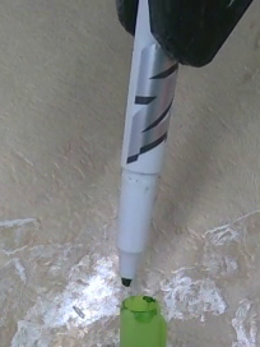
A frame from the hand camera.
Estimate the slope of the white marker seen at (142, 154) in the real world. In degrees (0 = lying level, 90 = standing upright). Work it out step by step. Ends: upper (160, 2); lower (127, 286)
Axis, lower to upper (right, down, forward): (0.11, -0.94, -0.32)
Up: (0.01, -0.38, -0.92)
Result: 41 deg
